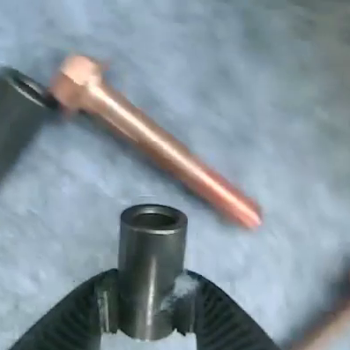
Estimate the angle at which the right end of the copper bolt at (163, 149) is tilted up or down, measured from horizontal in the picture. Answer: Down by 38 degrees.
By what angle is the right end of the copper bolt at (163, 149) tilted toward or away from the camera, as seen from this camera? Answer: Away from the camera by 3 degrees.
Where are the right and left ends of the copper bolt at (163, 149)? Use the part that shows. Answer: (259, 225) and (60, 68)
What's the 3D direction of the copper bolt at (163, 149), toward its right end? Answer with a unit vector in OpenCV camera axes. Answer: x=0.78, y=0.61, z=0.11
